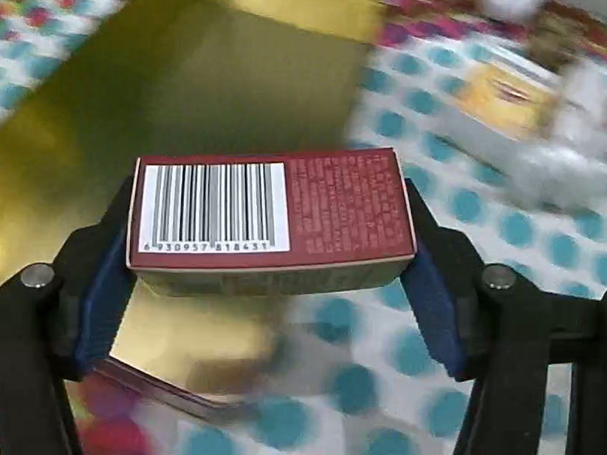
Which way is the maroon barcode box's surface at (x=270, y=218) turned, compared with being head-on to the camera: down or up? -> Up.
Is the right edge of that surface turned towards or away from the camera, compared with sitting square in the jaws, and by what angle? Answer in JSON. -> {"direction": "towards", "degrees": 1}
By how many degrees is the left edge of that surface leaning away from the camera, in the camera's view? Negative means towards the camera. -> 0
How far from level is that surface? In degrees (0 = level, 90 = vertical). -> 10°.
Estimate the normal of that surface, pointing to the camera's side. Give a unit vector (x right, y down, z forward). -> x=0.07, y=-0.35, z=-0.94
